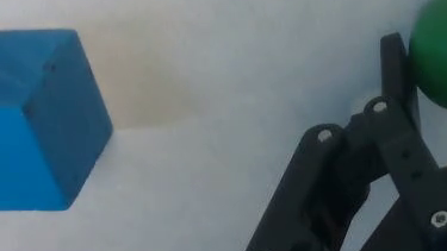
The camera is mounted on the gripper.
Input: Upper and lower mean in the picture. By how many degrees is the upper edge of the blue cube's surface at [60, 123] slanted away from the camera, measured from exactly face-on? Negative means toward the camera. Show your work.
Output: Normal (right, down, forward): x=0.96, y=-0.02, z=-0.29
Result: 3
